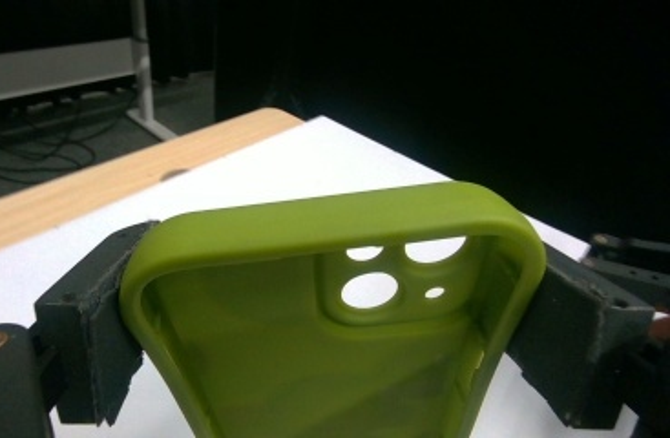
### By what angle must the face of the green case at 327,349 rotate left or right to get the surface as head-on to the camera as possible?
Turn it 11 degrees left

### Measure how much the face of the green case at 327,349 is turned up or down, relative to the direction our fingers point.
12 degrees down

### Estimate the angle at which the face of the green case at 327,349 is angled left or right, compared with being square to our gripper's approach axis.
3 degrees right

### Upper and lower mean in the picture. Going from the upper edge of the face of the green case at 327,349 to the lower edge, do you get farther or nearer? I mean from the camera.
Farther

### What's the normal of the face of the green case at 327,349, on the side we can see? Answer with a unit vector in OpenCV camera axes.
x=0.16, y=0.50, z=-0.85

